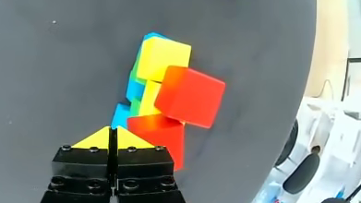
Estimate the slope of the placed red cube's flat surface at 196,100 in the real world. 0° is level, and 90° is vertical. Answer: 5°
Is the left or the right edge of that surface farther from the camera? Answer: the right edge
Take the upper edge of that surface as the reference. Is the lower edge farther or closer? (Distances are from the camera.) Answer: farther
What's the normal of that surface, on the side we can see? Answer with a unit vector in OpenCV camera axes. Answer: (0.34, 0.27, -0.90)
